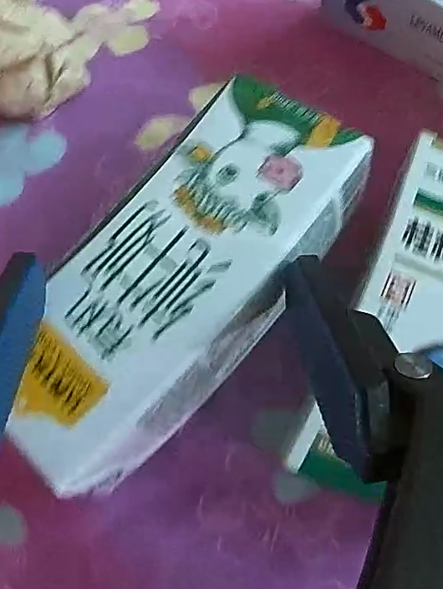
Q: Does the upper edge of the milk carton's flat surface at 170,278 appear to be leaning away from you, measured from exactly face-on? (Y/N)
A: Y
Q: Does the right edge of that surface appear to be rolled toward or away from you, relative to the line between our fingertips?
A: toward me
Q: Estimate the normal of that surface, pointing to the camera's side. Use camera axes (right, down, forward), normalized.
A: (-0.05, -0.24, -0.97)
